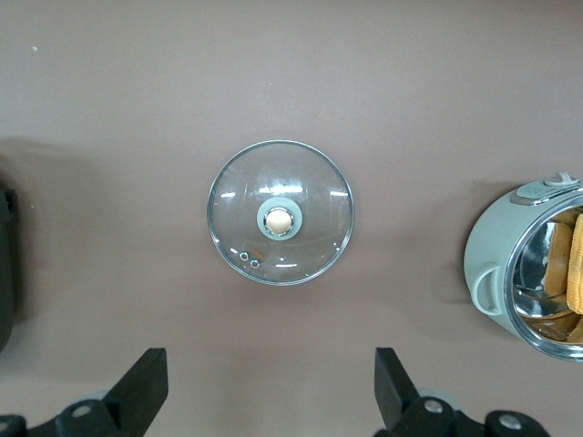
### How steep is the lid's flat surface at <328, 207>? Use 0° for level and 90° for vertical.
2 degrees

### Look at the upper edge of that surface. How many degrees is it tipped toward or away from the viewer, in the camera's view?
toward the viewer by 6 degrees

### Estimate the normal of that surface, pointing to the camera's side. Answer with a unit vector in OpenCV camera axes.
x=0.01, y=0.13, z=-0.99

